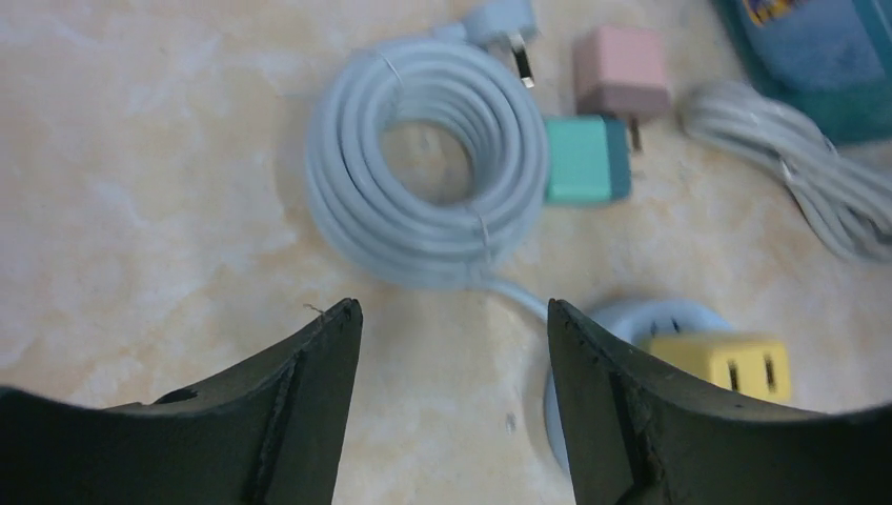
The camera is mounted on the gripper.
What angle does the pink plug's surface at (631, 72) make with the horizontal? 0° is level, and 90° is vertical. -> 1 degree
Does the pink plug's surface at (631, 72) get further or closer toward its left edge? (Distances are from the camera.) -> closer
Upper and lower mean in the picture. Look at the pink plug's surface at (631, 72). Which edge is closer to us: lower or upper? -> lower
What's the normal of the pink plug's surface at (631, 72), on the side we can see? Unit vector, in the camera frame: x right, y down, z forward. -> [0.25, -0.11, -0.96]
